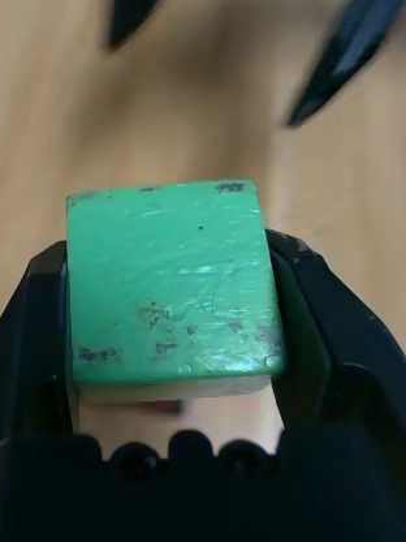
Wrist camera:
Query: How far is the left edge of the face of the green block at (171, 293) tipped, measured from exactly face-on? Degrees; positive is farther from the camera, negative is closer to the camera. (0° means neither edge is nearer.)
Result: -2
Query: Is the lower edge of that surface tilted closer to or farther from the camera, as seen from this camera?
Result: Closer to the camera
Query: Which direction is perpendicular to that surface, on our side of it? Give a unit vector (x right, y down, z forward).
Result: [0.08, -0.40, -0.91]
